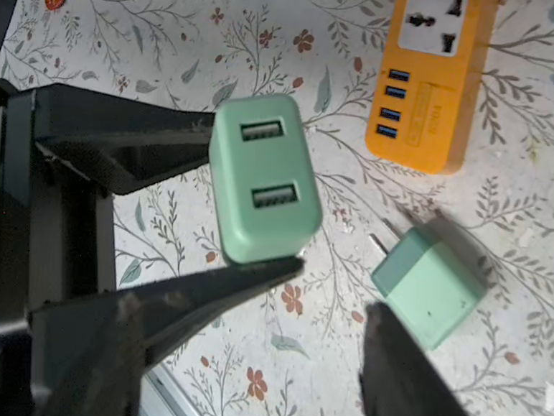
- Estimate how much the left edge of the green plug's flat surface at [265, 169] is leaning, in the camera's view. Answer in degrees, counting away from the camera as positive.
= -8
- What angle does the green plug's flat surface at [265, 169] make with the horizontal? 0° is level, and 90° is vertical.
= 46 degrees
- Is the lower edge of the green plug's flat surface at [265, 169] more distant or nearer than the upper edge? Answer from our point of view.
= Nearer
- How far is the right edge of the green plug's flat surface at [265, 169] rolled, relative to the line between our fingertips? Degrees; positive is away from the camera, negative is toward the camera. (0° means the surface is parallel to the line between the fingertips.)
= 6
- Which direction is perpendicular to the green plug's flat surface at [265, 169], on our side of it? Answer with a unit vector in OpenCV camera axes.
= (0.15, -0.22, -0.96)
